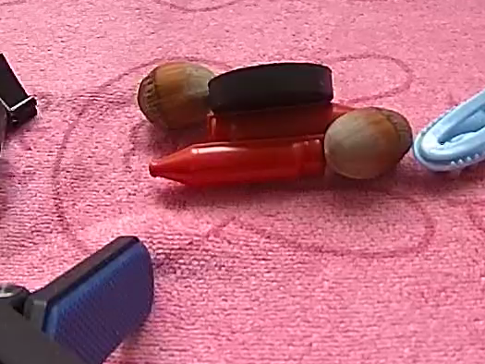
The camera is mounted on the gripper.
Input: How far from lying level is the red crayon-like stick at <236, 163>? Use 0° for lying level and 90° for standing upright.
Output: 1°.
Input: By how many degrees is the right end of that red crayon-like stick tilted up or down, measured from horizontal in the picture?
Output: Up by 4°.
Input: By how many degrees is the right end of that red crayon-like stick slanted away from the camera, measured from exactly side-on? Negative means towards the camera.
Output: -3
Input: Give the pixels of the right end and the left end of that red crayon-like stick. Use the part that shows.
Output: <324, 156> and <149, 169>
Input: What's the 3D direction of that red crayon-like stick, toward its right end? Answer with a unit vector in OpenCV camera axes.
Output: x=1.00, y=-0.08, z=-0.04
